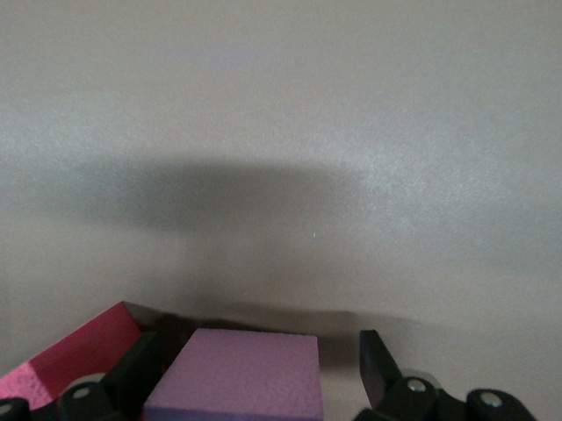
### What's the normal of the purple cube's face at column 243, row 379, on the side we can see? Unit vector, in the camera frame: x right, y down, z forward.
x=0.03, y=-0.99, z=-0.11

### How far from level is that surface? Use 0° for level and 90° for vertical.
87°

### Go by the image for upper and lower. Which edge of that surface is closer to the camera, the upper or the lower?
lower

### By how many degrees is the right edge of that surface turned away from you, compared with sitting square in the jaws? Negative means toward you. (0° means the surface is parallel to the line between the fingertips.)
3

